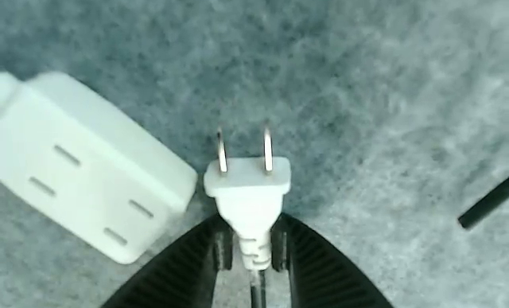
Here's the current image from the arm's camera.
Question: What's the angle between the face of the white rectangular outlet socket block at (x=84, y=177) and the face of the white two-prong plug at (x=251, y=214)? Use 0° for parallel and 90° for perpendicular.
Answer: 11°

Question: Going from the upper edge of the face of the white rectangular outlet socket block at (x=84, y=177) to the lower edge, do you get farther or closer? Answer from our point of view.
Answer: Farther

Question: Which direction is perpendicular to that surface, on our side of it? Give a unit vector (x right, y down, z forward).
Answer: (-0.03, 0.44, -0.90)

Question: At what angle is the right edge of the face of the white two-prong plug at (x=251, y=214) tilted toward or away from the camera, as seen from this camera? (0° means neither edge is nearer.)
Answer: 0°

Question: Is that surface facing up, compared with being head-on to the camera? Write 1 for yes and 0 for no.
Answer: 0

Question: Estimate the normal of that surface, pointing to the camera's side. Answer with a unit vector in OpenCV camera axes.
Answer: (0.01, 0.60, -0.80)

